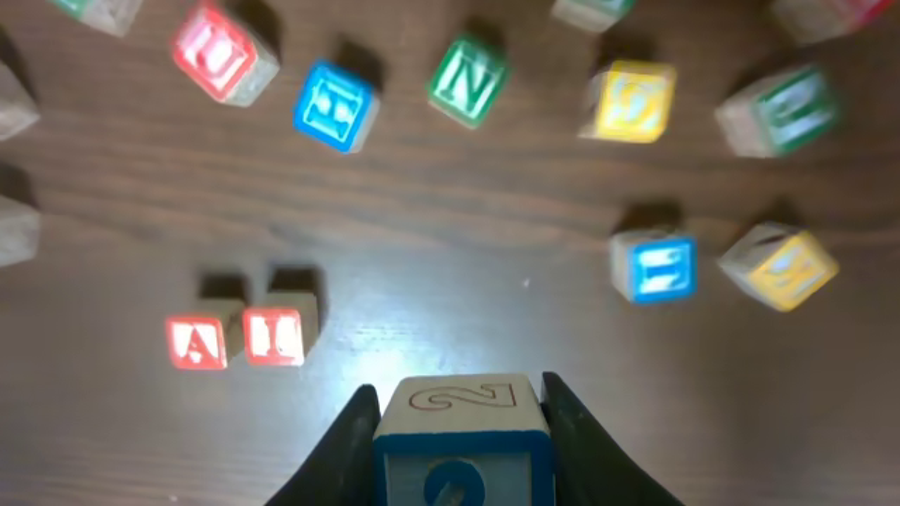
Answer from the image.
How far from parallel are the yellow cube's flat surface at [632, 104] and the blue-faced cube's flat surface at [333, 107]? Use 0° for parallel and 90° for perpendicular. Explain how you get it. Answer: Normal (right, down, forward): x=-0.01, y=0.23, z=-0.97
Other normal: x=0.02, y=0.25, z=-0.97
Result: 2 deg.
